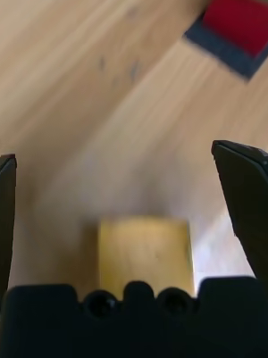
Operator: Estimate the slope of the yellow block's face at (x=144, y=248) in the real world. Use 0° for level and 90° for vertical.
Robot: 3°
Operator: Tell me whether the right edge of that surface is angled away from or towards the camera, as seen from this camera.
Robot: away
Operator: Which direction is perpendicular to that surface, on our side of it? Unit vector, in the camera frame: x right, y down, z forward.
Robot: x=0.12, y=-0.23, z=-0.97
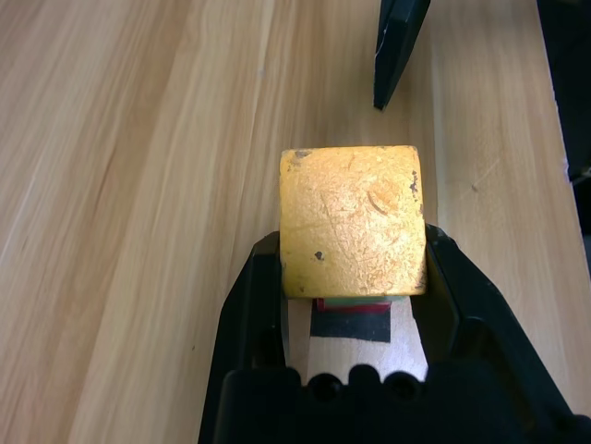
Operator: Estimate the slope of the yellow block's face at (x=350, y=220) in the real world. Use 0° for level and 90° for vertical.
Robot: 14°
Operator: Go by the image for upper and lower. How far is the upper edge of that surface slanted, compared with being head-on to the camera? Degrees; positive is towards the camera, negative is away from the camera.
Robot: -8
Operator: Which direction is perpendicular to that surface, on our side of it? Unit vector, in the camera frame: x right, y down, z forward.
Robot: x=-0.08, y=-0.13, z=-0.99
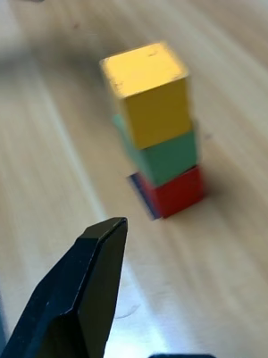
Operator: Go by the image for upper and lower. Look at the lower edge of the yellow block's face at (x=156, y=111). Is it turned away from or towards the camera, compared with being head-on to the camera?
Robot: away
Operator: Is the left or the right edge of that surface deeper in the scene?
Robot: right
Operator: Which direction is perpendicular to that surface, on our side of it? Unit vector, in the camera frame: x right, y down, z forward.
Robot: x=0.32, y=0.62, z=-0.71
